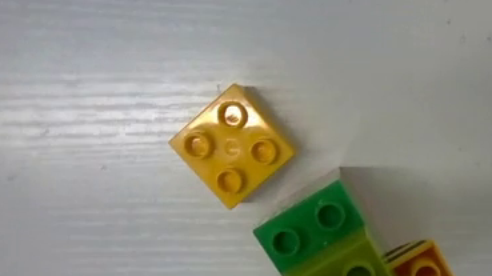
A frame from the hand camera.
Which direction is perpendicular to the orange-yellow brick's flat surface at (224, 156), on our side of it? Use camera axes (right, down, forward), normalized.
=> [-0.20, 0.06, -0.98]
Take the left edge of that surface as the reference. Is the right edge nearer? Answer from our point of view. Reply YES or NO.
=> YES
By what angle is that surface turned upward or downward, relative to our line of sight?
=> down by 6°
